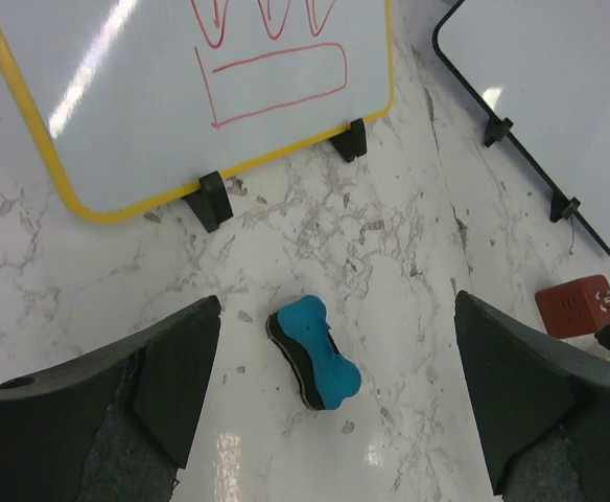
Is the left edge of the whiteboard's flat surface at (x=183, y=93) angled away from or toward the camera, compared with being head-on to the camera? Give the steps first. Normal (right, down, forward): (0.72, 0.21, -0.66)
Result: toward the camera
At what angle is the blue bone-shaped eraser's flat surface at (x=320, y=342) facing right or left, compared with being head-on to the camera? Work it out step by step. Normal (right, down, forward): (0.44, -0.38, -0.81)
Result: 29° right
